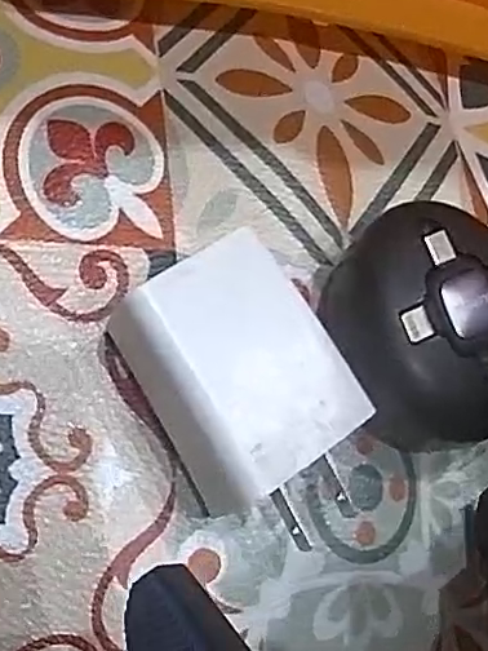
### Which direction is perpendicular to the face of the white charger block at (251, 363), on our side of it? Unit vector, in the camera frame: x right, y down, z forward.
(0.36, -0.34, -0.87)

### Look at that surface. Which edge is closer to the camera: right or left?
left

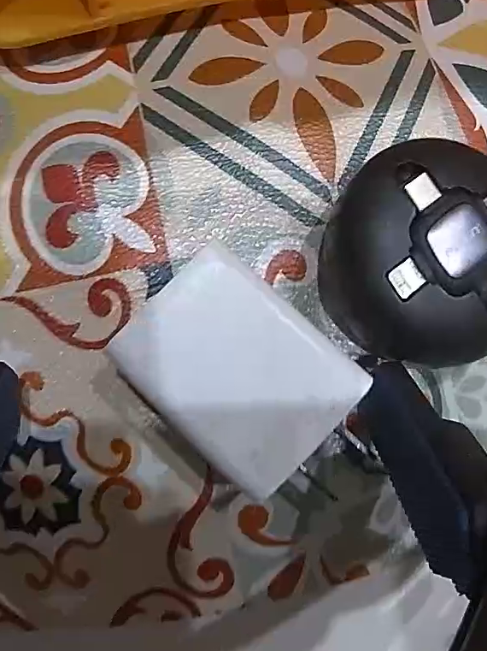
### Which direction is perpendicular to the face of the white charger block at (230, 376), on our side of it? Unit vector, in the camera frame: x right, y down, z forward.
(0.08, -0.09, -0.99)

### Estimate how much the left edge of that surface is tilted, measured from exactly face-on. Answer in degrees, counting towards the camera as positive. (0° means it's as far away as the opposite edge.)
3

